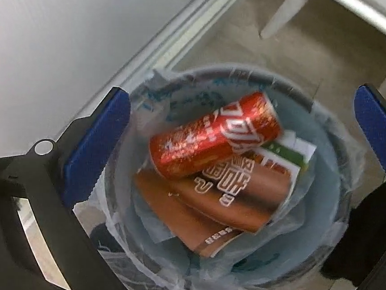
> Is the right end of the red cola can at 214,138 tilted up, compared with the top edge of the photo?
Yes
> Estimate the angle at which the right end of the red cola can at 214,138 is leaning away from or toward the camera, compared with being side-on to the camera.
Toward by 16°
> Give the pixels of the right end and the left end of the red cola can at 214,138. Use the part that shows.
274,109 and 152,164
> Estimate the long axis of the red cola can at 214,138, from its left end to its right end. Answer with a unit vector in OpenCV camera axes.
x=0.86, y=-0.40, z=-0.33
